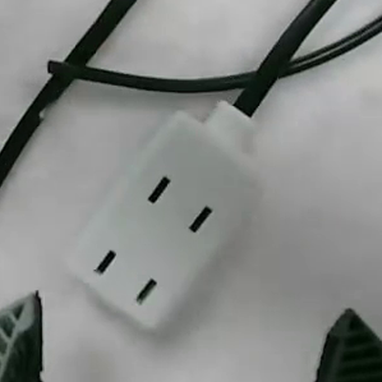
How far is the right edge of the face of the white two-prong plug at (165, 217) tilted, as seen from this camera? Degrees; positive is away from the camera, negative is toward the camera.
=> -2
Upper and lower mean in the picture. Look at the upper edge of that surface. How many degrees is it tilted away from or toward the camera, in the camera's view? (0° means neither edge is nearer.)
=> 10 deg toward the camera
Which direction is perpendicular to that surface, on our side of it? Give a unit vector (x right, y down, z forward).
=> x=0.01, y=0.12, z=-0.99
